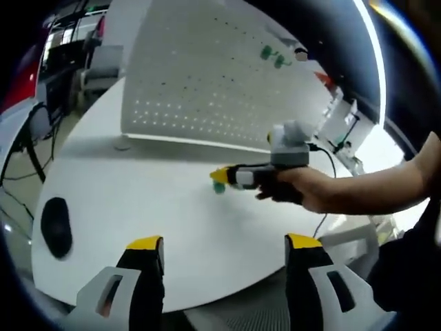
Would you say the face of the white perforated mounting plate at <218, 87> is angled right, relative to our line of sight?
yes
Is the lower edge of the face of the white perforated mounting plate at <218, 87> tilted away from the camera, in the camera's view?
yes
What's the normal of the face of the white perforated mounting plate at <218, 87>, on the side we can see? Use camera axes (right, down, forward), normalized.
(0.33, 0.70, -0.63)
